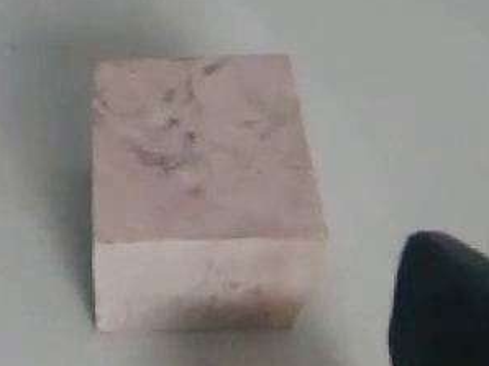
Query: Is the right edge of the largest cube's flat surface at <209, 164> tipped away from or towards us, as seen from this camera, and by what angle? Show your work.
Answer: Normal (right, down, forward): x=0.12, y=-0.47, z=-0.87
Result: 5 degrees away
